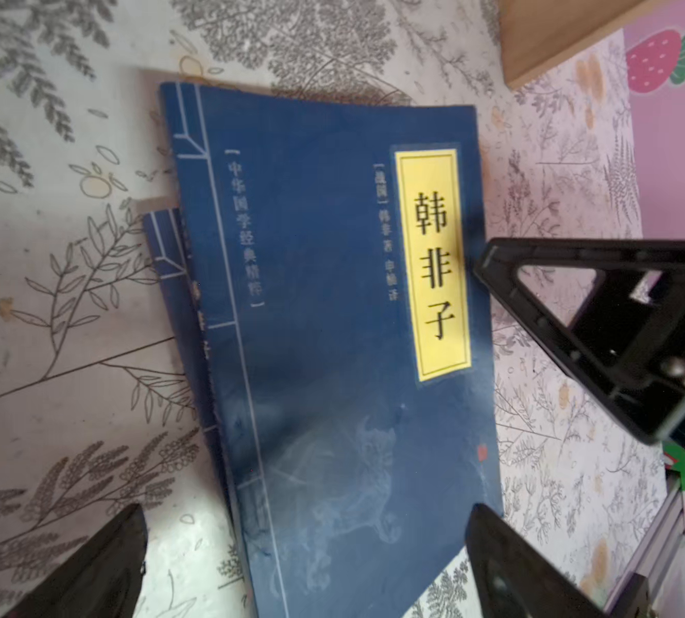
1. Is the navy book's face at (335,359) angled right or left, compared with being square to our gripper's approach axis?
right
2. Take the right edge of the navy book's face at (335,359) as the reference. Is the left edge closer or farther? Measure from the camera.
closer
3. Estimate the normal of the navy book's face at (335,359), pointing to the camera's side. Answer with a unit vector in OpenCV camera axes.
x=0.57, y=-0.01, z=-0.82
